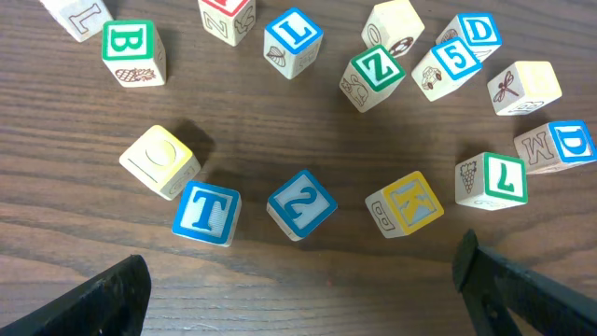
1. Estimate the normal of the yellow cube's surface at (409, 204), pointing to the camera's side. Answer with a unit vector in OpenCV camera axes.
x=0.10, y=-0.28, z=-0.95
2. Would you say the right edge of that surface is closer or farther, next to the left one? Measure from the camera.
farther
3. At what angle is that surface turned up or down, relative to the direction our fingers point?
up by 41 deg
